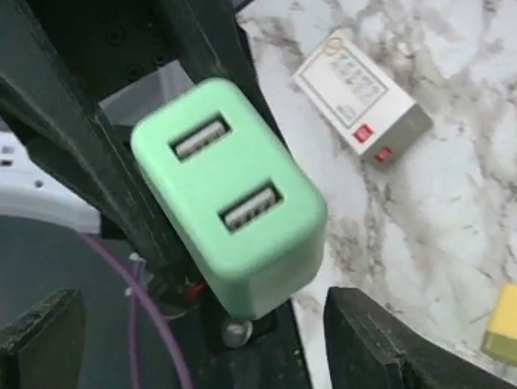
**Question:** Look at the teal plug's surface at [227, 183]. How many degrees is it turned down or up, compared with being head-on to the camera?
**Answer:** 23° up.

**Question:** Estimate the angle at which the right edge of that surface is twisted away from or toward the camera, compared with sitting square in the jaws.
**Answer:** 4° toward.

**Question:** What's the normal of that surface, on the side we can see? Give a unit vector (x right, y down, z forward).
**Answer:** (-0.02, -0.38, -0.93)

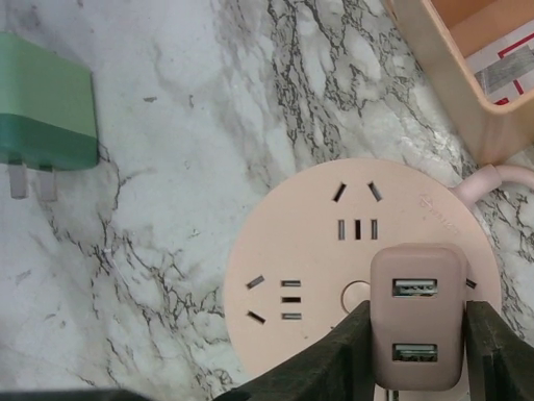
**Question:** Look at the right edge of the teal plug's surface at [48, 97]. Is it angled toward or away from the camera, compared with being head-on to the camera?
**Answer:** Away.

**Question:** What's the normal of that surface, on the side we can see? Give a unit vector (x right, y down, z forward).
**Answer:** (0.90, -0.15, -0.42)

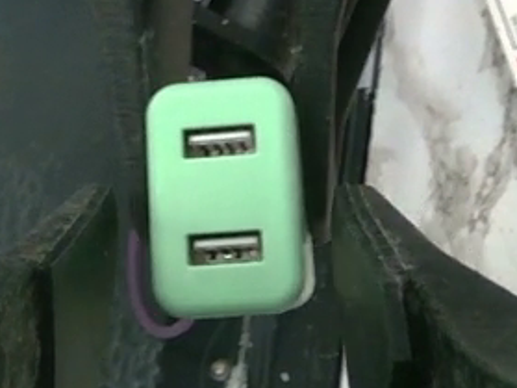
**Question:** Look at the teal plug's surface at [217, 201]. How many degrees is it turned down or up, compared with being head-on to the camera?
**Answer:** 6° up.

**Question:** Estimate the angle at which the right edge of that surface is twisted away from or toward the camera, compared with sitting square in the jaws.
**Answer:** 3° toward.

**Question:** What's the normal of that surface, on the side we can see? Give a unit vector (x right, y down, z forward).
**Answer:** (-0.06, -0.11, -0.99)

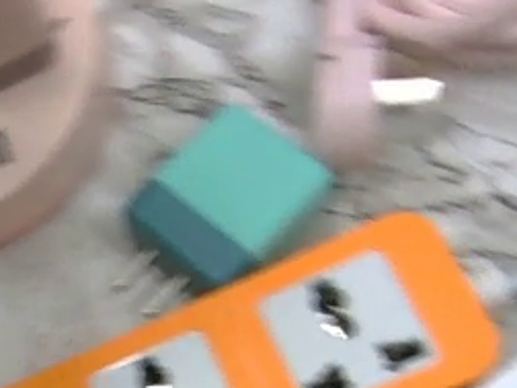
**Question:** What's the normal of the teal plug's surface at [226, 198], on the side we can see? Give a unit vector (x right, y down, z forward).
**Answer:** (-0.01, -0.42, -0.91)

